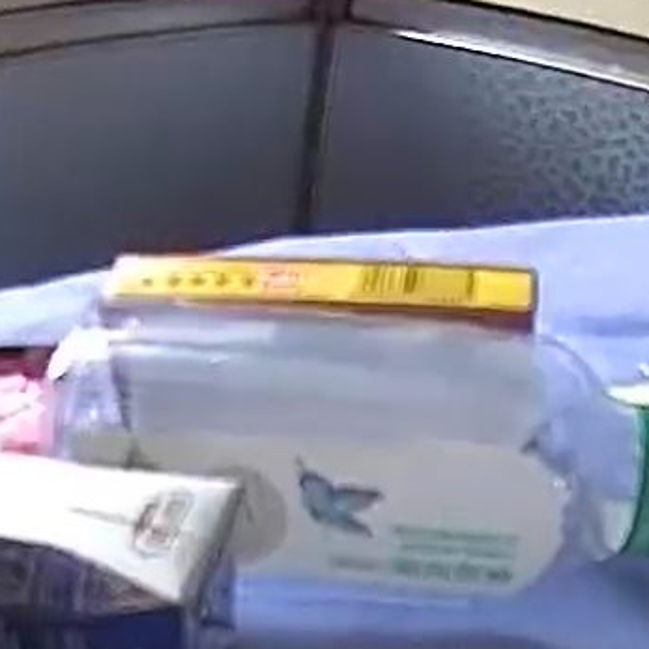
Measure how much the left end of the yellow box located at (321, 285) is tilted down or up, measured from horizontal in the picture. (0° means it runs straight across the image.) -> Up by 3 degrees
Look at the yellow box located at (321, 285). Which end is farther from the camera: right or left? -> Left
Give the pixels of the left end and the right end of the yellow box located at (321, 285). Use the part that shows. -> (106, 279) and (536, 302)
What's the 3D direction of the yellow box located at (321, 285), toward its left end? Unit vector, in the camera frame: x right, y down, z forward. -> (-0.98, -0.08, 0.17)
